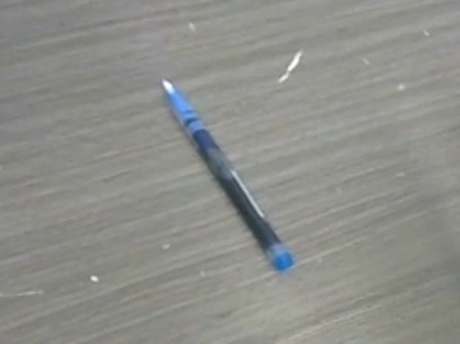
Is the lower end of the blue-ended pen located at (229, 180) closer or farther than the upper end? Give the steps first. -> Ends: lower (288, 269); upper (163, 81)
Axis, upper to lower (right, down, forward): (0.45, 0.73, -0.51)
Result: closer
